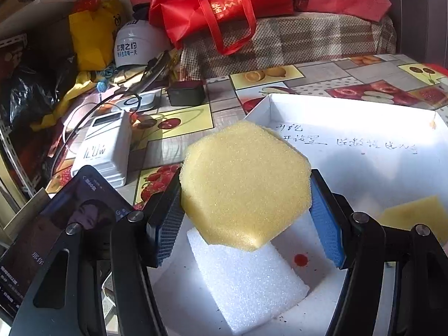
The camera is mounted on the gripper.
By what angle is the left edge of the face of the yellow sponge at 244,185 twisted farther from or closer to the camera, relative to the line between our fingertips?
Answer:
7 degrees closer.
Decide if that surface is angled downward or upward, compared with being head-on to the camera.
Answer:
Up.
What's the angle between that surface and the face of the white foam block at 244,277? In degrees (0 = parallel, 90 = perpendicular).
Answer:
25 degrees.
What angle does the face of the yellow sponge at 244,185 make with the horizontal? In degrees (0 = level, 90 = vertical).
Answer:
29 degrees.
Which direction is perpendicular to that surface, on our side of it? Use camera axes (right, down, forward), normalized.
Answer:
[0.05, -0.40, -0.92]
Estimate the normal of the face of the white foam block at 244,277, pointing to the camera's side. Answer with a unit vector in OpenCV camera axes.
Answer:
[-0.13, -0.72, -0.68]
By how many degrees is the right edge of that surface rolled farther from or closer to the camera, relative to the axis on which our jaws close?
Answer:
5 degrees closer.
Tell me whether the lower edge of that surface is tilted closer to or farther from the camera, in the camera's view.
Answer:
Closer.
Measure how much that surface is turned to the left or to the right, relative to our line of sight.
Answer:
5 degrees left.
